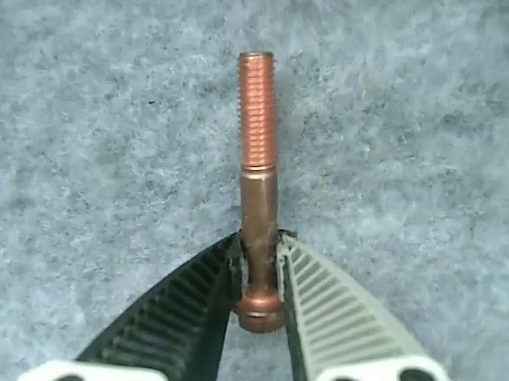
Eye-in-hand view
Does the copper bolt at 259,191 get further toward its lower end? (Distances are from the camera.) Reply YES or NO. YES
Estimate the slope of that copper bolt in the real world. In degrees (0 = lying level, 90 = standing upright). 1 degree.
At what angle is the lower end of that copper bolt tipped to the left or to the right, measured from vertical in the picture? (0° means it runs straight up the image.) Right by 1 degree.
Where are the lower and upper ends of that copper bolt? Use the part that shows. 262,332 and 257,52
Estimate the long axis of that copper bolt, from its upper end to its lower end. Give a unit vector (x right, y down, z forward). (0.02, 0.96, 0.28)
